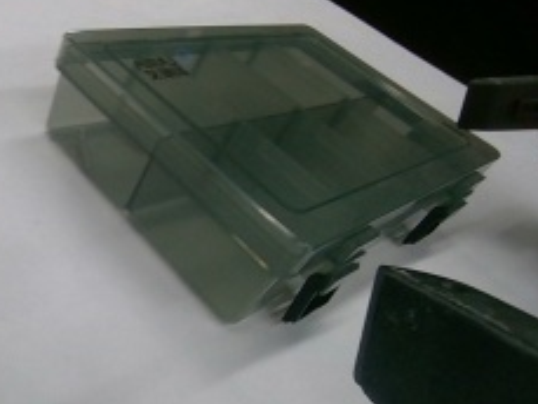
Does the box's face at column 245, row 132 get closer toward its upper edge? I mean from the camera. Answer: No
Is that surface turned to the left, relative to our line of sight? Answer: No
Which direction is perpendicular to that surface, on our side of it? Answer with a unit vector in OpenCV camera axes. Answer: [0.51, -0.74, -0.45]
